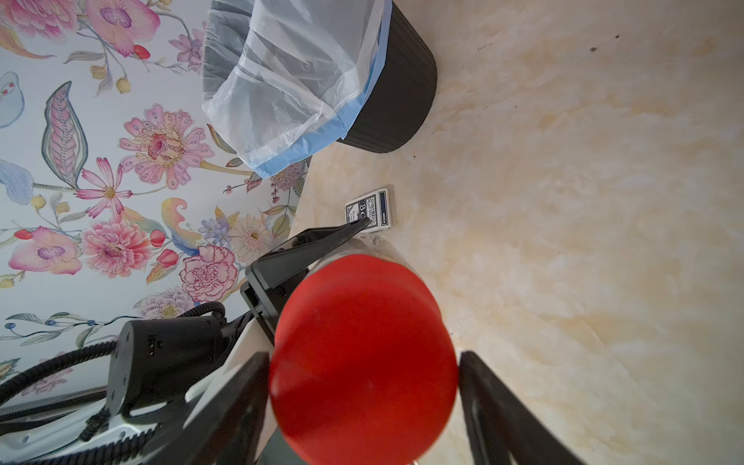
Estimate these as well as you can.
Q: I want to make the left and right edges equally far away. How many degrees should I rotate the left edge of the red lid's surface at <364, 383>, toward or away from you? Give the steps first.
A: Normal (right, down, forward): (0.07, 0.05, -1.00)
Result: turn it 2° away from me
